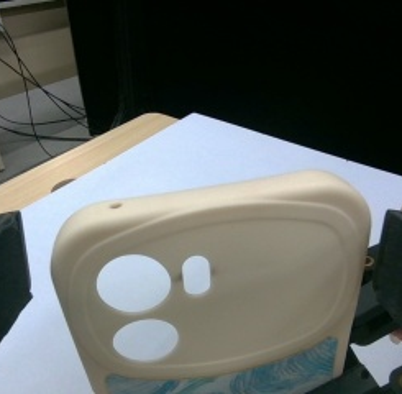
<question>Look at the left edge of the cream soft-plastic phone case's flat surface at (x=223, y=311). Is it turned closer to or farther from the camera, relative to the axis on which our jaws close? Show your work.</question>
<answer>Normal (right, down, forward): [0.24, 0.44, -0.86]
Line between the fingertips: [1.00, 0.00, 0.08]
Result: closer</answer>
